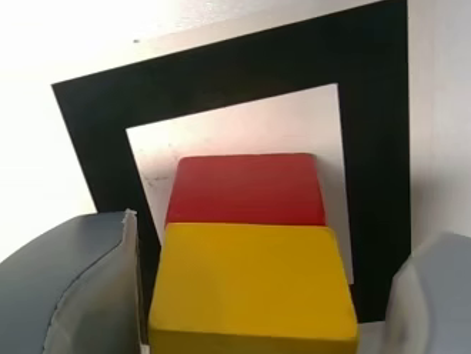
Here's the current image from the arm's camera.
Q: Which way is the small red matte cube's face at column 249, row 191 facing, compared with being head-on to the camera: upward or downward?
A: upward
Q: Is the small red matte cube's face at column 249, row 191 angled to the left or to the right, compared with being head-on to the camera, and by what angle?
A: 2° to the left
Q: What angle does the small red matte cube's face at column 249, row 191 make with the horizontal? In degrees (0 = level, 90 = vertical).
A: 88°
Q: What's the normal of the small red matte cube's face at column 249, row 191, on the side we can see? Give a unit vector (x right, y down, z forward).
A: (-0.03, -0.91, -0.42)
